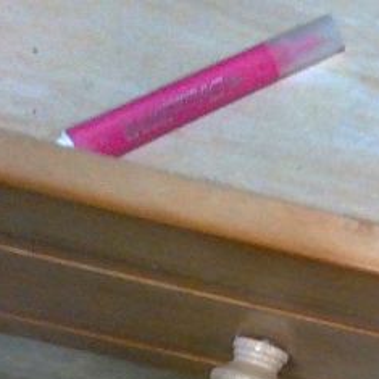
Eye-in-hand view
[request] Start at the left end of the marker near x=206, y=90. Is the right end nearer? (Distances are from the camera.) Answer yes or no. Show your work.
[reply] Ends: right x=337, y=29; left x=67, y=155
Axis, left to right (right, down, forward): x=0.86, y=-0.50, z=0.12
Result: no
